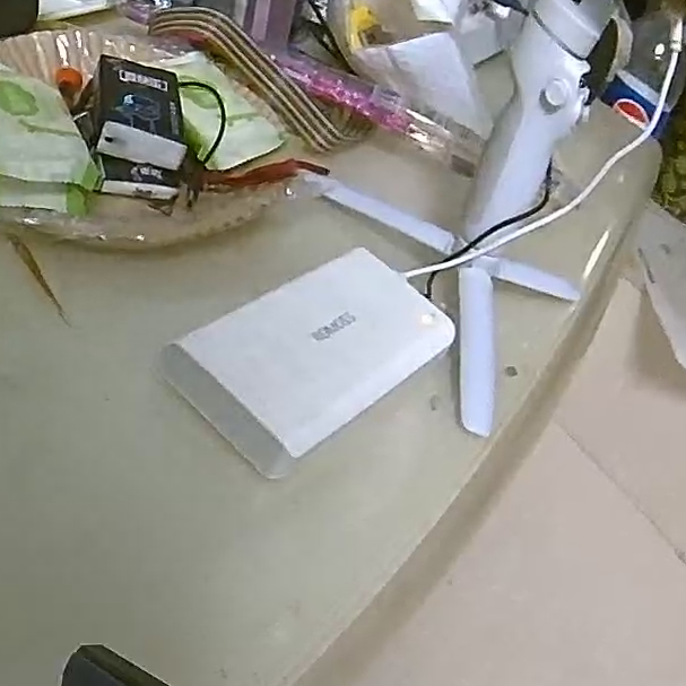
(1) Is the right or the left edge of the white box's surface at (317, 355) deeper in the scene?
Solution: right
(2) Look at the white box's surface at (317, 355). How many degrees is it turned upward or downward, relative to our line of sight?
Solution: 48 deg up
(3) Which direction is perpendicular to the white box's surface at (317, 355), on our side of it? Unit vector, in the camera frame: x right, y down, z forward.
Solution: (0.37, -0.71, -0.60)
